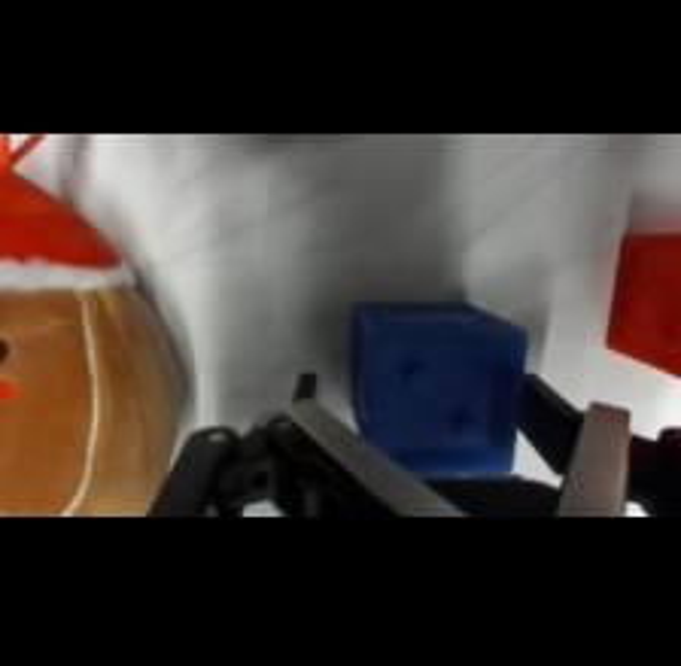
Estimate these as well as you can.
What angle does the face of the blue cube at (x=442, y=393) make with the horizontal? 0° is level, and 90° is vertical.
2°
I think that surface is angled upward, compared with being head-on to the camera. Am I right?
No
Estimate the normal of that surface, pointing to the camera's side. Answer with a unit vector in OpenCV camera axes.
x=0.04, y=0.24, z=-0.97
